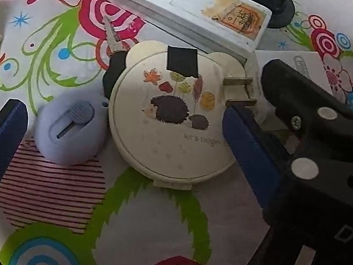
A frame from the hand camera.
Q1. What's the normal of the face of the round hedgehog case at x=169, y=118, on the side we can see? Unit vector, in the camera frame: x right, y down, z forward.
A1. (0.19, -0.30, -0.94)

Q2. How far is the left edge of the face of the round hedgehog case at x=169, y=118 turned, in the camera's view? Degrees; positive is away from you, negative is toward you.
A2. -10

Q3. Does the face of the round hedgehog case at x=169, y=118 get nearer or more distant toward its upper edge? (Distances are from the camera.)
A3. More distant.

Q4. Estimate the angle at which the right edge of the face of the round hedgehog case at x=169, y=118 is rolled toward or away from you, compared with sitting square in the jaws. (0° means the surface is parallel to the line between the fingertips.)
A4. 1° toward.

